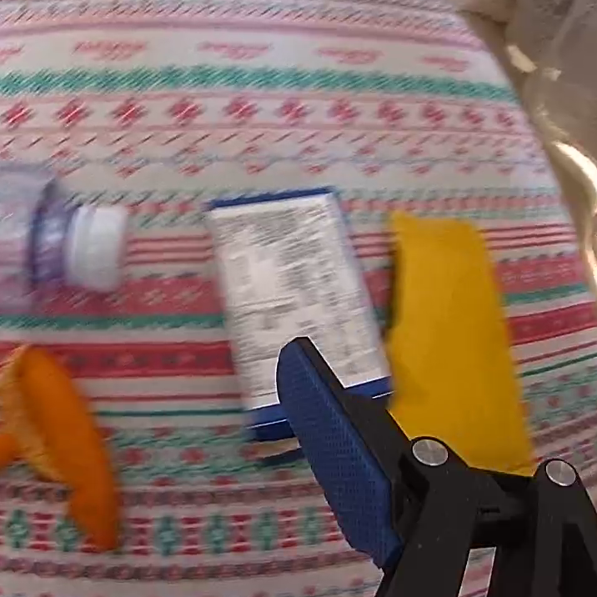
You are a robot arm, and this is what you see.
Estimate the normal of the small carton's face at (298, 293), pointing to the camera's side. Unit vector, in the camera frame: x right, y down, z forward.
(0.28, -0.36, -0.89)
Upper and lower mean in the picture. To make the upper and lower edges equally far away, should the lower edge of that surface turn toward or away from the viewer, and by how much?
Turn it away from the viewer by 23 deg.
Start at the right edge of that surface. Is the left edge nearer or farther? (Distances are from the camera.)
Nearer.
